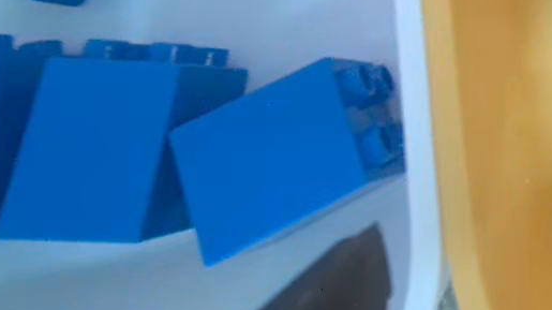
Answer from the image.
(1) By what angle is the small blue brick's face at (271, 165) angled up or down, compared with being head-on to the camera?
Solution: down by 2 degrees
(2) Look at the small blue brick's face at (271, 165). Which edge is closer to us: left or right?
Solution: right
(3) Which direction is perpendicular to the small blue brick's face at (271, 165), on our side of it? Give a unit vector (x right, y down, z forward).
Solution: x=-0.43, y=0.02, z=-0.90
